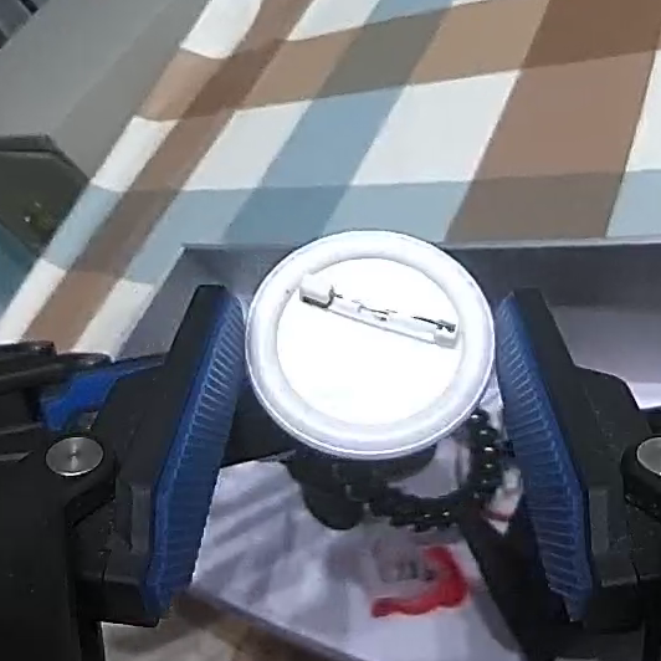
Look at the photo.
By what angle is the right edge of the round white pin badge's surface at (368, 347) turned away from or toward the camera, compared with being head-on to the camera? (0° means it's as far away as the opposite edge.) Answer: Toward the camera by 1 degree.
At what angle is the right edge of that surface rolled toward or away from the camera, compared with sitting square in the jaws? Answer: Toward the camera by 1 degree.
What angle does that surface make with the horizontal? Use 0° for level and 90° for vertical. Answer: 35 degrees.
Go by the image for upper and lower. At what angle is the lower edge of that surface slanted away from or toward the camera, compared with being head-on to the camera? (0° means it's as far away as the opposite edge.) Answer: Toward the camera by 18 degrees.
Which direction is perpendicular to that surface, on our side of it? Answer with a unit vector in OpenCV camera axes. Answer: [-0.07, -0.32, -0.94]
